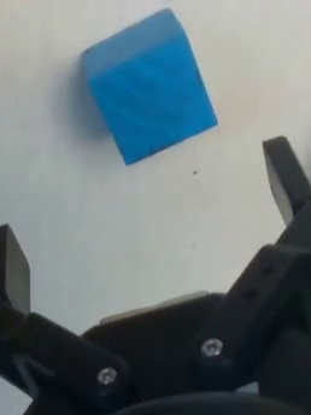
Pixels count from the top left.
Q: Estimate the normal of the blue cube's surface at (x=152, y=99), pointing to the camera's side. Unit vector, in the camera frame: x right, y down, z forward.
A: [0.08, 0.47, -0.88]
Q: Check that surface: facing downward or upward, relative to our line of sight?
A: Down
